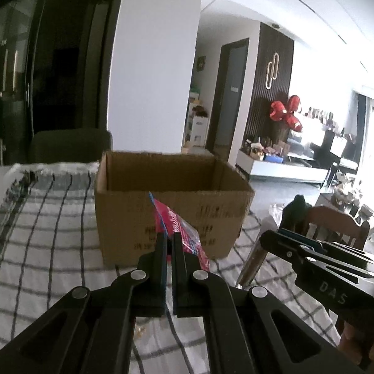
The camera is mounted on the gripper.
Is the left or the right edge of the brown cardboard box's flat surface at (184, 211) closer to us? Left
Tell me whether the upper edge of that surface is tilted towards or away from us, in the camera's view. Towards
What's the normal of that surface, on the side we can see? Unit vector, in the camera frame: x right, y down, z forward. (0.26, 0.51, -0.82)
